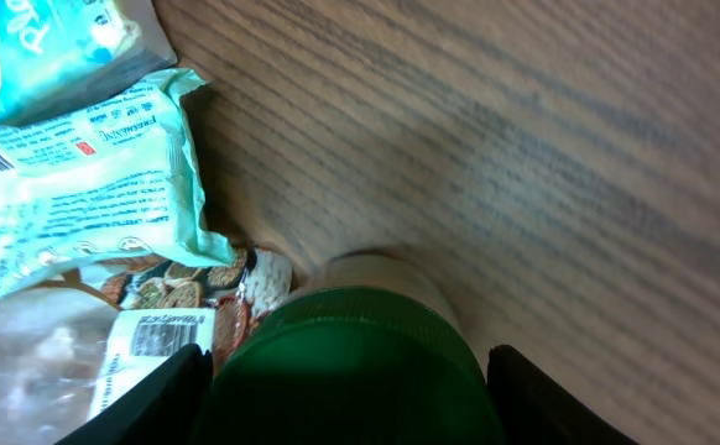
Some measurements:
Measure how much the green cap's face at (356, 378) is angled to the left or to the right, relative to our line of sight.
2° left
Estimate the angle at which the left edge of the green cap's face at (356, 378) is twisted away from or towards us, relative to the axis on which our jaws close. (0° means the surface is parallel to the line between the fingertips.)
1° away
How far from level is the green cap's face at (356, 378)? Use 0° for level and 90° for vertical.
8°
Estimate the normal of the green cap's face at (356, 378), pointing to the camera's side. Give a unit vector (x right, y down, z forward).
(-0.02, 0.01, -1.00)
